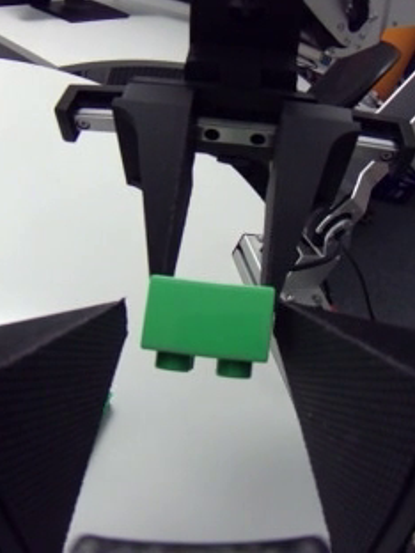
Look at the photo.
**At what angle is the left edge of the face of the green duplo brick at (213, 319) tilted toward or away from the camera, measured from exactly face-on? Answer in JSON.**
{"direction": "away", "degrees": 2}

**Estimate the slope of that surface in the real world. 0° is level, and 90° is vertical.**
42°

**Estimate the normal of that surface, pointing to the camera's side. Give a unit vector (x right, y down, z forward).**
x=-0.05, y=-0.14, z=-0.99

